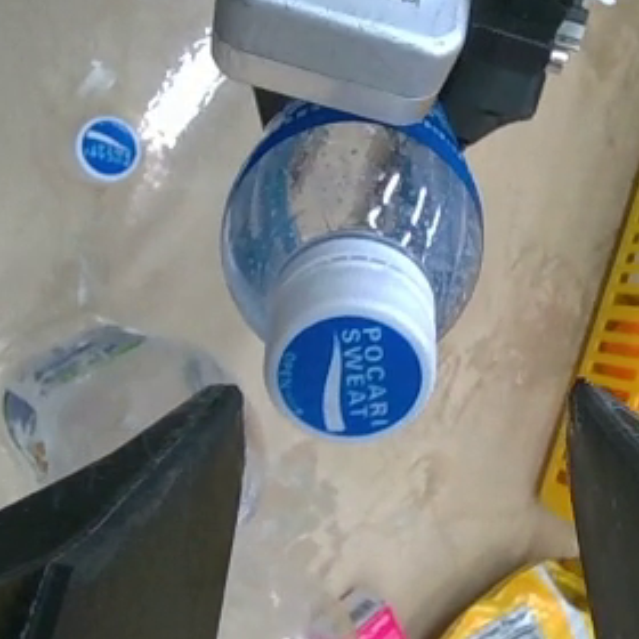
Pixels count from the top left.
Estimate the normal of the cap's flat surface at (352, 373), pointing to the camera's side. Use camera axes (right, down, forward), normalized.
(-0.04, 0.41, -0.91)
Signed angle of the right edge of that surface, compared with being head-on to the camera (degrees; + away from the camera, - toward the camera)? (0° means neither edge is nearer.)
-1
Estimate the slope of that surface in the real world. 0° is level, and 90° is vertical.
36°
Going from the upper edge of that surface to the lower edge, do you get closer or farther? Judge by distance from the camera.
farther
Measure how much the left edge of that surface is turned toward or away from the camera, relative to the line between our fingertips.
toward the camera by 3°
